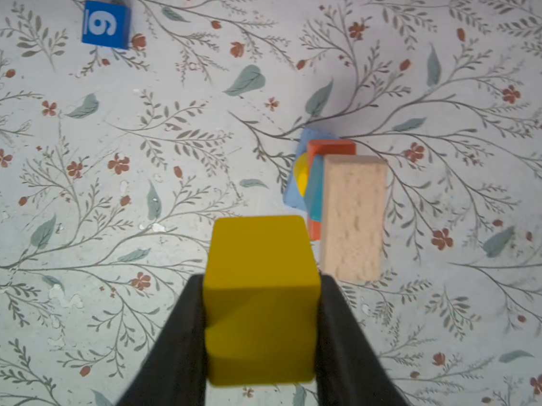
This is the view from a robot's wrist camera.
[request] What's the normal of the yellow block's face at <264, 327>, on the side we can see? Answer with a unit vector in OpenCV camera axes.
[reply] [0.04, 0.44, -0.90]
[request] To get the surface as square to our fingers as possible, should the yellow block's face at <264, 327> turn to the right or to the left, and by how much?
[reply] 0°
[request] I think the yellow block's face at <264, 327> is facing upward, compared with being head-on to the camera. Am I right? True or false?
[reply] False
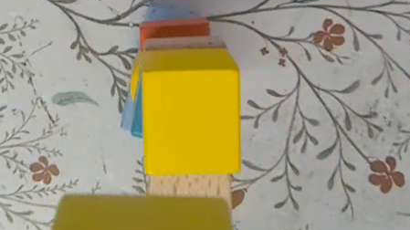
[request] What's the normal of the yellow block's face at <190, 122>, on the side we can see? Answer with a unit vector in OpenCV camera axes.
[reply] [0.08, 0.28, -0.96]
